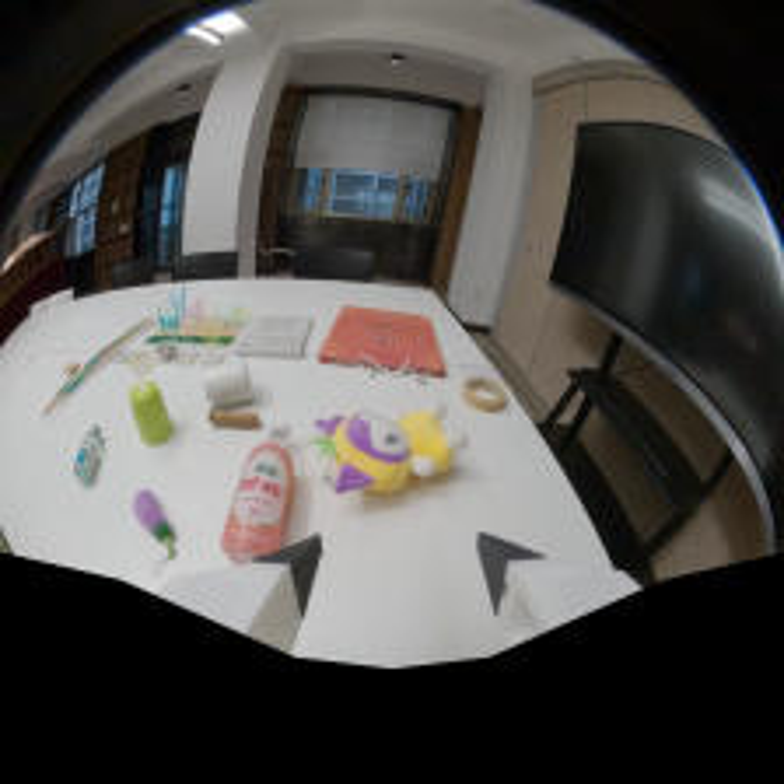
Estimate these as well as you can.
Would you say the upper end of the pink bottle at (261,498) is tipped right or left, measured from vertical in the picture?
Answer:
right
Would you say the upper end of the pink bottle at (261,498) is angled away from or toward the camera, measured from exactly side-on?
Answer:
away
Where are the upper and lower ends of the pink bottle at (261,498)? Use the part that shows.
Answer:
(282,431) and (244,564)
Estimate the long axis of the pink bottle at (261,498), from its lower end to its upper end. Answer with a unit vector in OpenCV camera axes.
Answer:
[-0.04, -0.57, 0.82]
